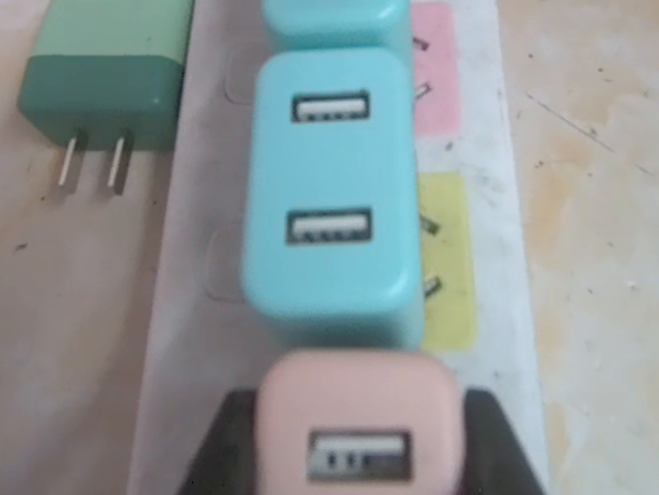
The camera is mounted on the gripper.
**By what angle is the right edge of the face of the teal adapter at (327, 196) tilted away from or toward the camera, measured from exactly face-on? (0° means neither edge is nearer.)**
4° toward

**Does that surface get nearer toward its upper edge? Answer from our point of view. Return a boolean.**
false

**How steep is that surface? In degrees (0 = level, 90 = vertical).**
8°

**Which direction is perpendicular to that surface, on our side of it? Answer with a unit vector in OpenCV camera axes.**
(-0.06, -0.37, -0.93)

